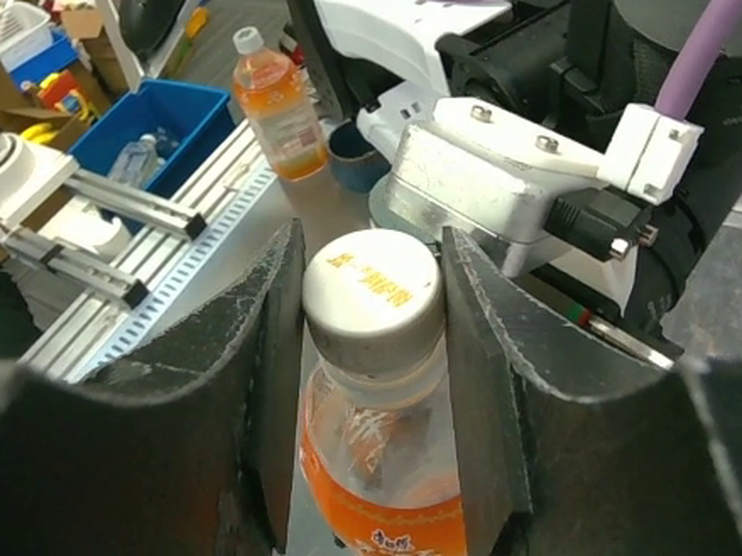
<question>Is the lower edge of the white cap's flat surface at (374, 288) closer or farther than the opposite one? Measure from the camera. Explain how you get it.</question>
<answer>Normal (right, down, forward): [-0.14, -0.62, -0.78]
Result: Closer</answer>
